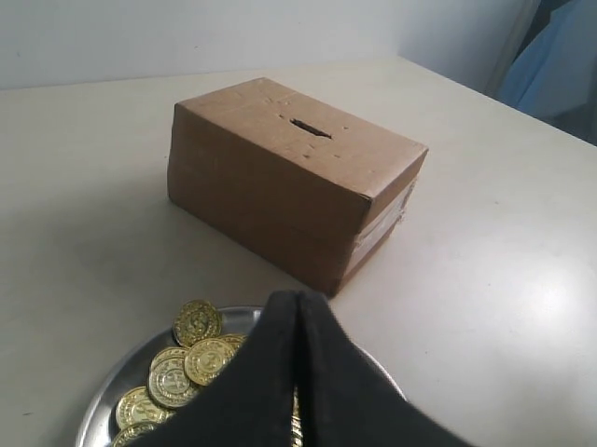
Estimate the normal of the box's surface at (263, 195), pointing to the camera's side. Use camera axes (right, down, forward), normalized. x=-0.54, y=0.41, z=-0.74
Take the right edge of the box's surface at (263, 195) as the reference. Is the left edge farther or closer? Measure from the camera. farther
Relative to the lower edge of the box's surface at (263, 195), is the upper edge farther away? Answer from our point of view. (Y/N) N
